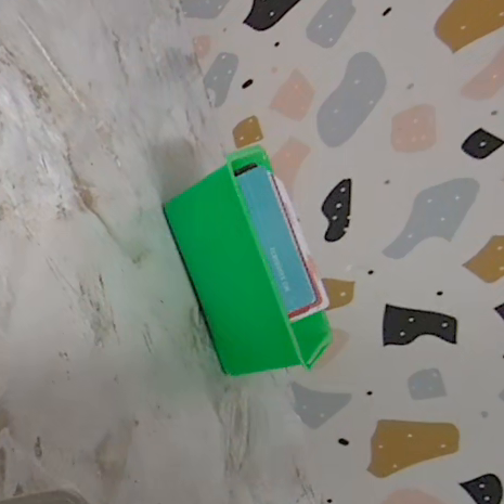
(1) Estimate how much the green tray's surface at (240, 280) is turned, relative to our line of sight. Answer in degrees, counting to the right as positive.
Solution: -27
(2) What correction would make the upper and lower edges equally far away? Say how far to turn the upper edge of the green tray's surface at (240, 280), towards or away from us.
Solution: Turn it away from us by 15°.
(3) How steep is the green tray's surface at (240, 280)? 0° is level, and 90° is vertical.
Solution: 75°.
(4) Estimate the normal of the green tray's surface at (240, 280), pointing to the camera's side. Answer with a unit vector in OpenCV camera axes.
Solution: x=-0.43, y=0.21, z=-0.88
